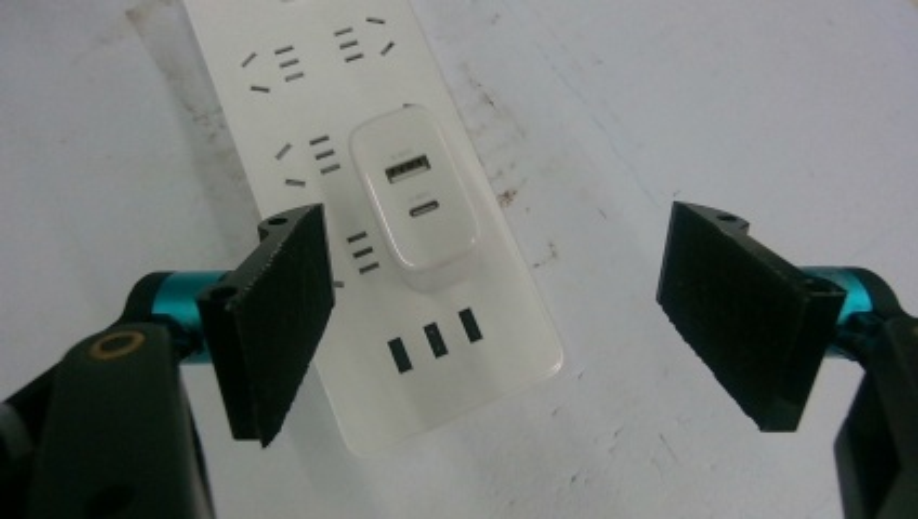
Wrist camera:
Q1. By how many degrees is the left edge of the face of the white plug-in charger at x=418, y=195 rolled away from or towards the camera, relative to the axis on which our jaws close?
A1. 0°

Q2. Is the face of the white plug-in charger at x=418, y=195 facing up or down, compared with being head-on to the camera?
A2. up

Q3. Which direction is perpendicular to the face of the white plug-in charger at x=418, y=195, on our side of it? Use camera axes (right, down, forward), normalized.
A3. (0.02, -0.17, -0.99)

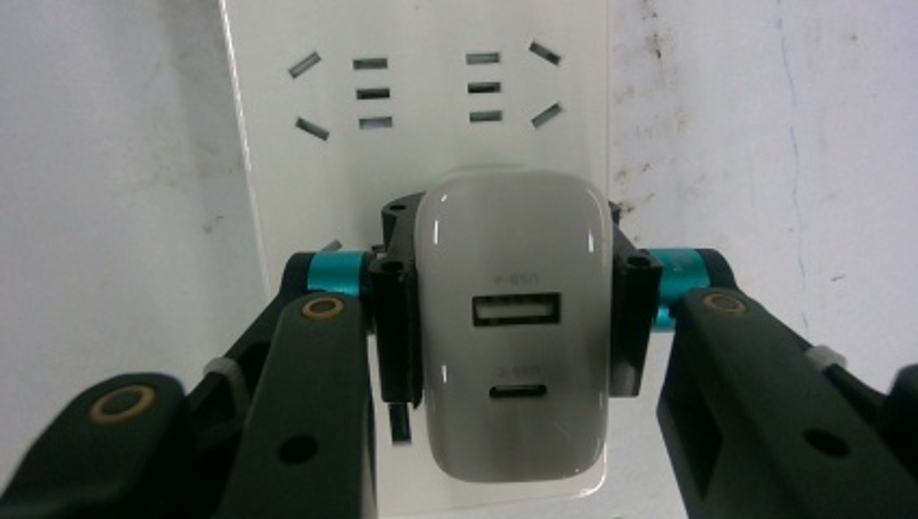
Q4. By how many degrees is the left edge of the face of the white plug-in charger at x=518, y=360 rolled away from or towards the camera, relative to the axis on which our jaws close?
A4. away by 1°

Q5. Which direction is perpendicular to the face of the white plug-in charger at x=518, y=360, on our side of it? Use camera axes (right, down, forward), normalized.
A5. (-0.01, 0.23, -0.97)

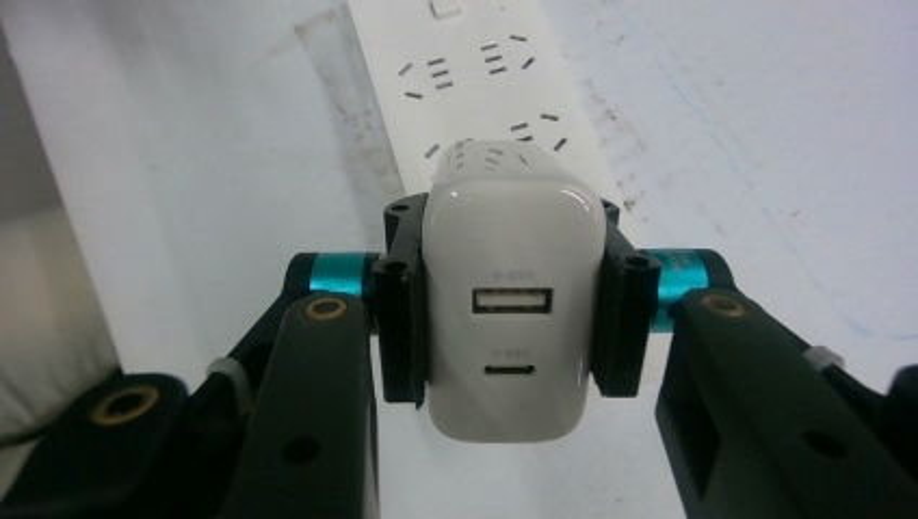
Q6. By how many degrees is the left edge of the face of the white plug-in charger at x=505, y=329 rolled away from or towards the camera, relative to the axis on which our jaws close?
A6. away by 1°

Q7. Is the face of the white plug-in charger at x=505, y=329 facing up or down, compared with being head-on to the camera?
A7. down

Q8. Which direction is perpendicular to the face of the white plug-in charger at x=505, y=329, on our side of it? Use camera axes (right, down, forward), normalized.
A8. (-0.01, 0.37, -0.93)

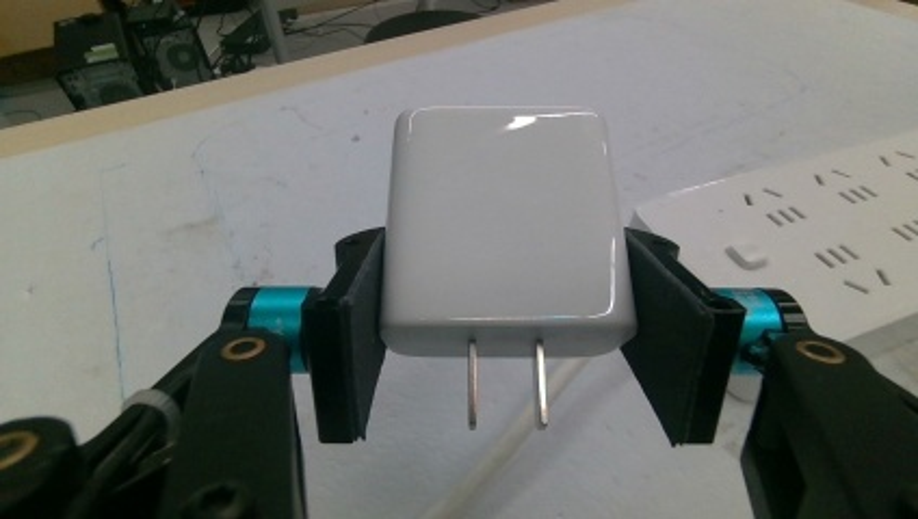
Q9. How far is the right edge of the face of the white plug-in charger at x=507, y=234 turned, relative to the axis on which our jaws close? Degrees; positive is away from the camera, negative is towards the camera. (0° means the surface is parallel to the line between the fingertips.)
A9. -1

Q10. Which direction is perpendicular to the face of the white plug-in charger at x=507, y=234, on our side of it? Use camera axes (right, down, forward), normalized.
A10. (-0.02, -0.43, -0.90)

